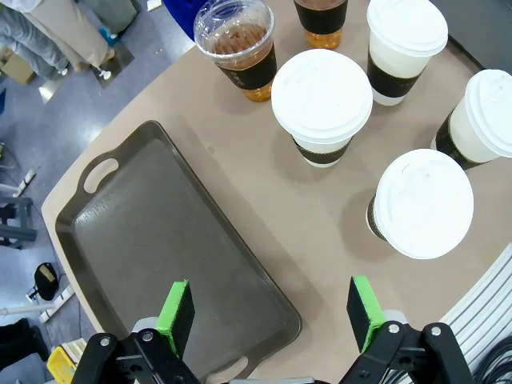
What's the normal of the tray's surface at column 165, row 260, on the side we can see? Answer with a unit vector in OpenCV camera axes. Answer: x=-0.22, y=-0.16, z=-0.96
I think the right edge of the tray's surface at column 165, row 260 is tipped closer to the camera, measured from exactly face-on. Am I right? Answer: yes
